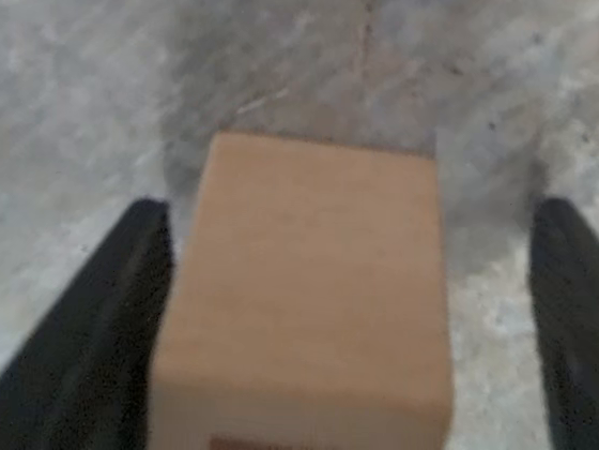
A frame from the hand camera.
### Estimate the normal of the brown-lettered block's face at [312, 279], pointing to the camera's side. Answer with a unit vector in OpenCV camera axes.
[0.06, -0.61, -0.79]

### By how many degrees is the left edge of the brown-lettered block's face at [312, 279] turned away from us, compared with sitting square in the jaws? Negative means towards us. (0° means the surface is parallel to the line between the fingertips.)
-6

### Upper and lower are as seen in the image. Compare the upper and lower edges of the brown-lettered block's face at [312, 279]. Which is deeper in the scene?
Upper

